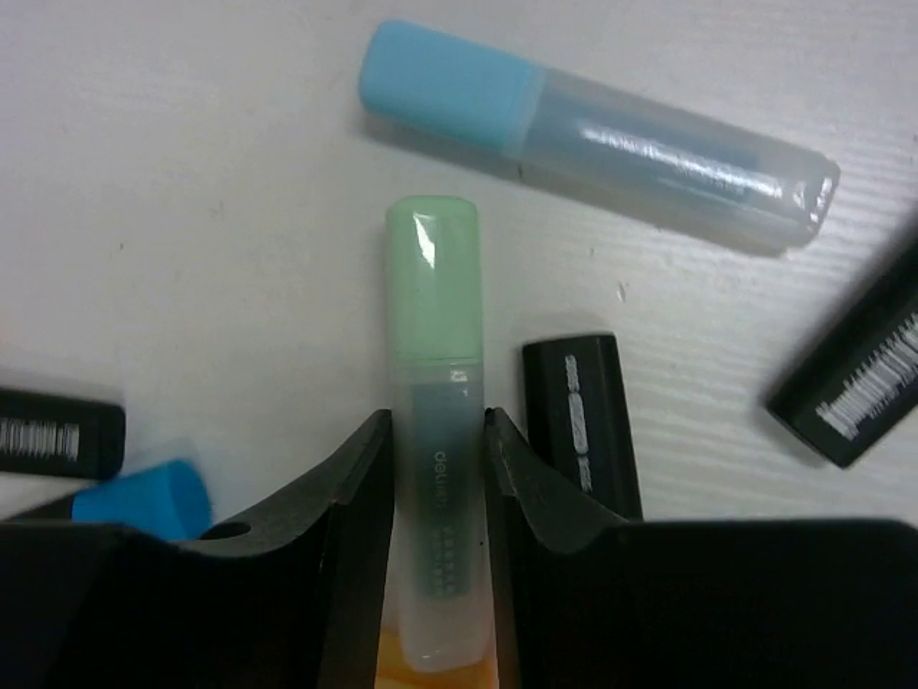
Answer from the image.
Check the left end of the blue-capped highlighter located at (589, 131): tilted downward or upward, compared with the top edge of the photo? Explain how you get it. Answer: Ends: left (365, 53); right (825, 215)
Result: upward
